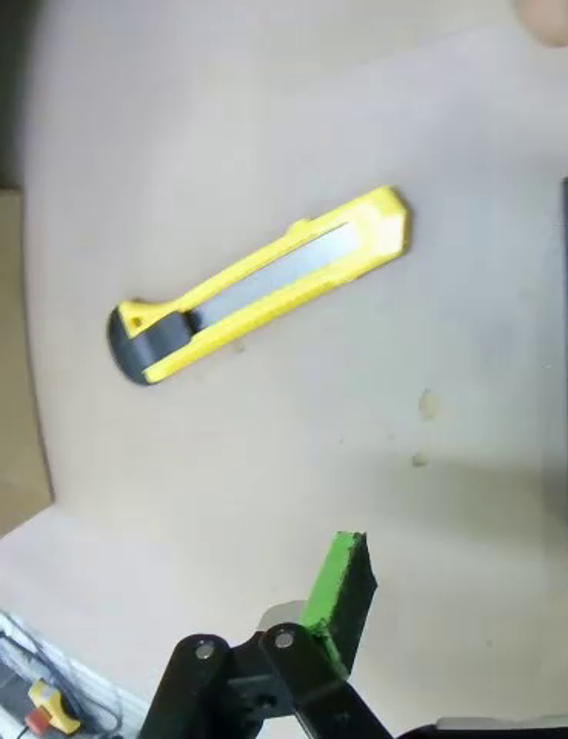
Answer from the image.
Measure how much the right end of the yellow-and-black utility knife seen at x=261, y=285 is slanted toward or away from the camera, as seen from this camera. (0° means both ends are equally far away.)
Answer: 35° toward
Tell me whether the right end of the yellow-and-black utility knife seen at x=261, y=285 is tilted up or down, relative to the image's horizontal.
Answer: up
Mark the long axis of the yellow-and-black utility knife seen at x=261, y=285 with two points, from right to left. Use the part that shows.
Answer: x=409, y=213 and x=119, y=367
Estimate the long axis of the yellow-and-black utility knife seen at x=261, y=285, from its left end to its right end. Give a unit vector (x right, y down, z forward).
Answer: (0.77, -0.32, -0.55)
